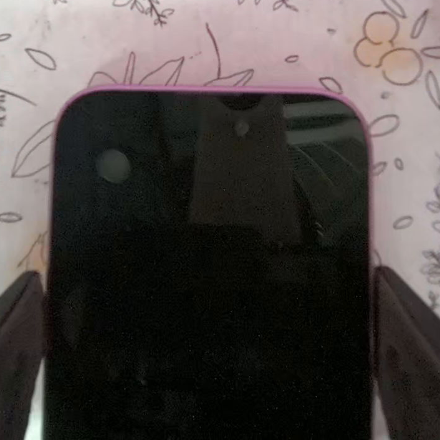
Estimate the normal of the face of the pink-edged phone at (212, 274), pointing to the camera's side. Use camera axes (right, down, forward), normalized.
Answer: x=-0.01, y=0.26, z=-0.97
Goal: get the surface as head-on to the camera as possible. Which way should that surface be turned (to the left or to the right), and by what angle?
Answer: Turn it right by 1°
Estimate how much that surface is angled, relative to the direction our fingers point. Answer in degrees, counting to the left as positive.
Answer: 3
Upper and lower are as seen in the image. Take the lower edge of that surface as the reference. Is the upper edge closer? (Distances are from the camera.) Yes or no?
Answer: Yes
